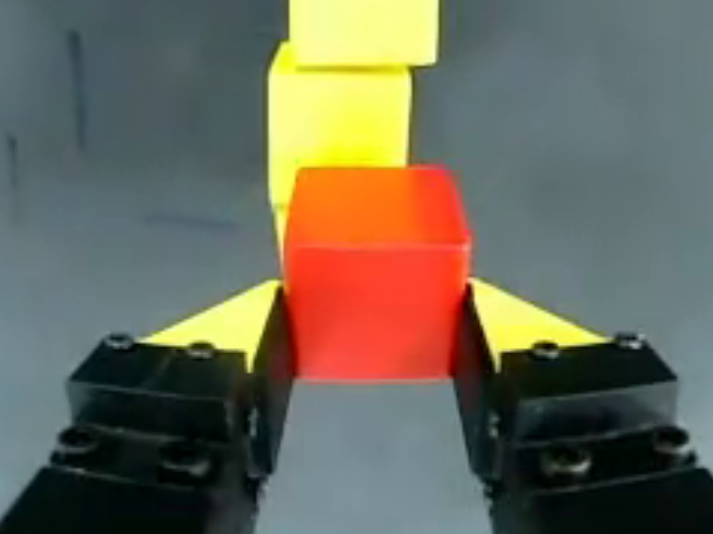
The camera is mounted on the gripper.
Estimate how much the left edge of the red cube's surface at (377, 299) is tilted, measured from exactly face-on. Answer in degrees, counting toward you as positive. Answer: 0
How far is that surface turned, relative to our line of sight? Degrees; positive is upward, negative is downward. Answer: -37
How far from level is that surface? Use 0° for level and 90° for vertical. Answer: 4°
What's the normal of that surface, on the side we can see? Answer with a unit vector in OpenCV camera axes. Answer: [-0.04, 0.55, -0.83]
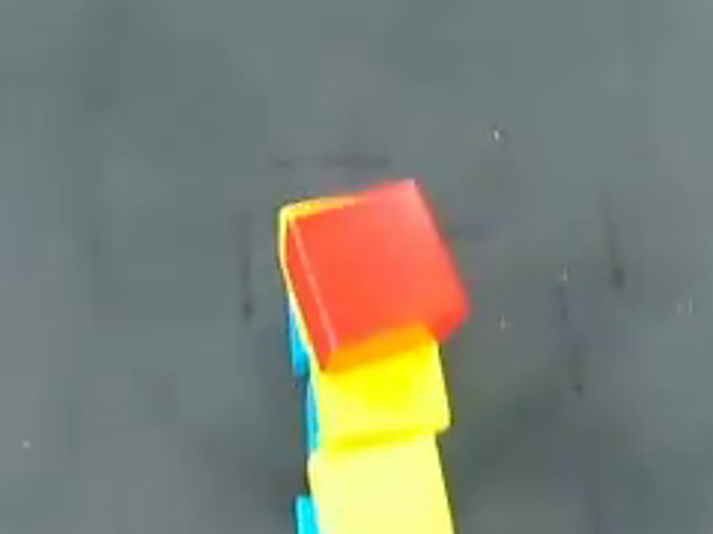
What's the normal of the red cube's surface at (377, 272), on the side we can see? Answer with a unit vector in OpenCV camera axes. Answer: [0.08, -0.36, -0.93]
